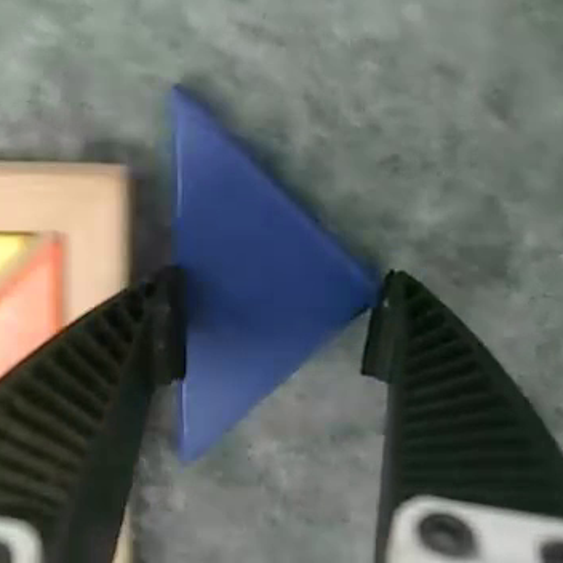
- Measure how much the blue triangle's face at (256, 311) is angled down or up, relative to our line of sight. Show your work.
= Normal (right, down, forward): [0.06, 0.36, -0.93]
Result: down by 23°
